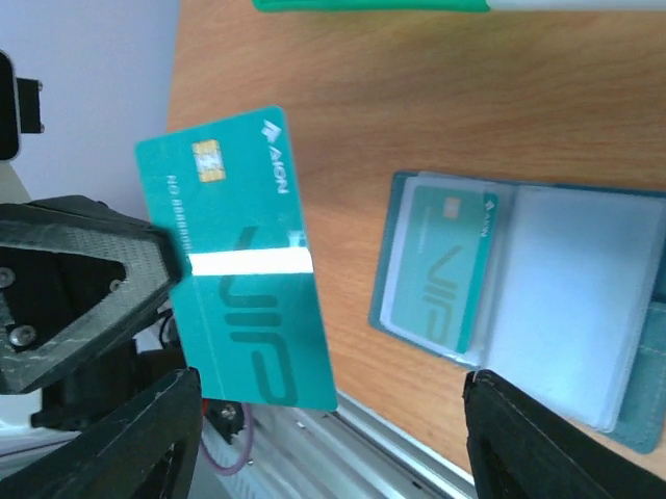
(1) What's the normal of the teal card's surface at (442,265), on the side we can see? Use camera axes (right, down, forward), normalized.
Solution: [-0.78, -0.04, -0.63]
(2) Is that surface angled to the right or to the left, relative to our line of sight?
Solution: left
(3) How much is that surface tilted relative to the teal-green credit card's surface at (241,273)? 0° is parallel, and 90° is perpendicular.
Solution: 32°
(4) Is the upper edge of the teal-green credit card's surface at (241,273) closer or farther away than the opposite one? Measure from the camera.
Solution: closer
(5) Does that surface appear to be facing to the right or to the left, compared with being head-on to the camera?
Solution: left
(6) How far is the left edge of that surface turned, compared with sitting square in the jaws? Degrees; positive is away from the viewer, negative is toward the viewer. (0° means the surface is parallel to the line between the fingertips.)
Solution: 22
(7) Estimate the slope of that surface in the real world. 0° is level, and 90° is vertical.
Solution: 30°
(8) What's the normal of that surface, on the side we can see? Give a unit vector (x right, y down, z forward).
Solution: [-0.38, 0.24, -0.89]
